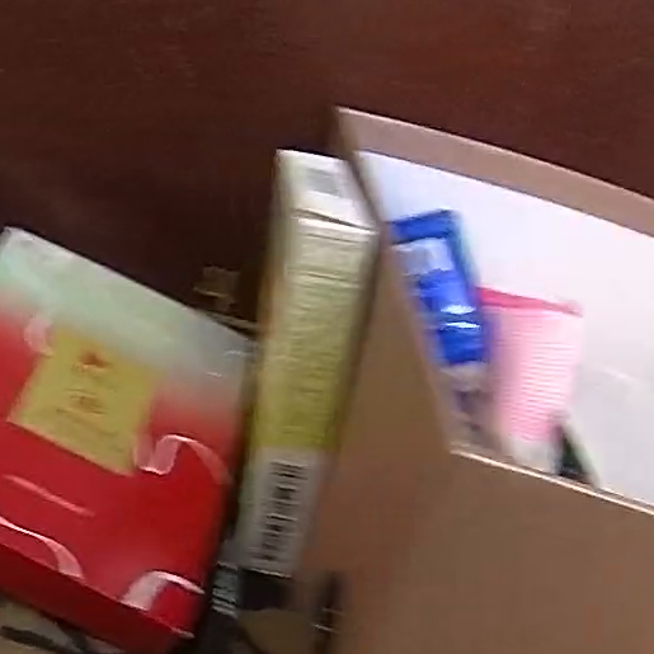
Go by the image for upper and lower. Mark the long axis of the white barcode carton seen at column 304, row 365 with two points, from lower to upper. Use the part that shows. column 259, row 571 and column 332, row 157
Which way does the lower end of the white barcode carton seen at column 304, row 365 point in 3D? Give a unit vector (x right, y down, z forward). [-0.18, 0.91, 0.36]
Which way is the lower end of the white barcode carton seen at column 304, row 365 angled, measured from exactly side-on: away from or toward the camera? away
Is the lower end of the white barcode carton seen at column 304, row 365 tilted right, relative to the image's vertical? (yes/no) no
